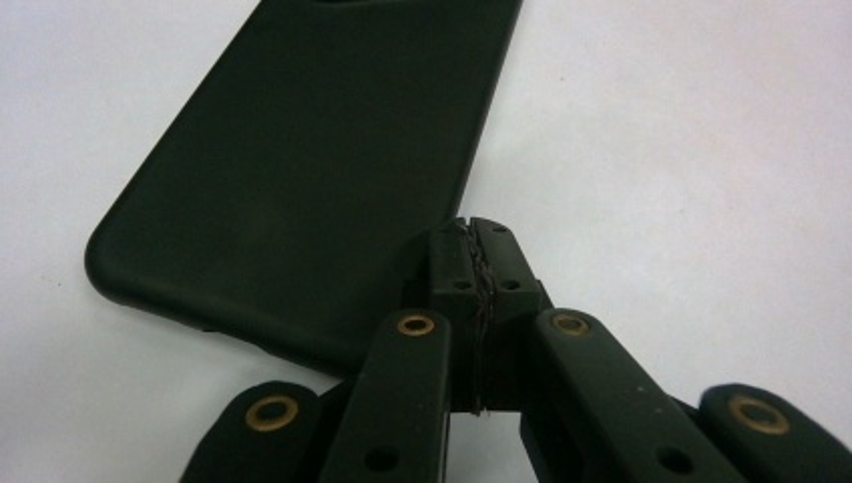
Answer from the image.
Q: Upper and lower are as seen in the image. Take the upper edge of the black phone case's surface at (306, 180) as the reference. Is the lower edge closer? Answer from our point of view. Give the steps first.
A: Normal (right, down, forward): (0.10, -0.39, -0.91)
Result: yep
